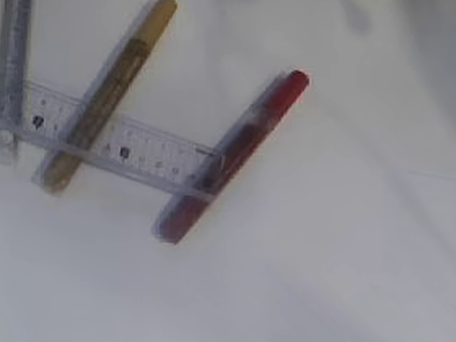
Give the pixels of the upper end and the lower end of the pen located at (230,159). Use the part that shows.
(301,71) and (165,240)
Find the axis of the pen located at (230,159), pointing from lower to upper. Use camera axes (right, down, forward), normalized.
(0.50, -0.67, 0.54)
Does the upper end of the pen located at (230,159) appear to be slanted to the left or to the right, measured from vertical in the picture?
Right
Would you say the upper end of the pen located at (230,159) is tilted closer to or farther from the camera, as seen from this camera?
Farther
